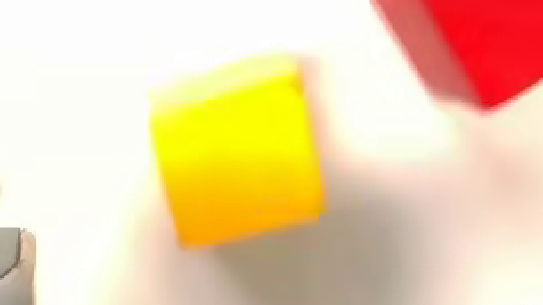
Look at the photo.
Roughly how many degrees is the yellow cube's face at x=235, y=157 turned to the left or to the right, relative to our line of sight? to the right by 7°
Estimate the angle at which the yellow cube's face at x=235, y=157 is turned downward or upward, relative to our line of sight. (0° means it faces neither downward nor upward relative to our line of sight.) downward by 16°
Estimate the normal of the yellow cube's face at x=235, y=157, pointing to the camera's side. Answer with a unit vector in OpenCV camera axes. (0.16, 0.26, -0.95)
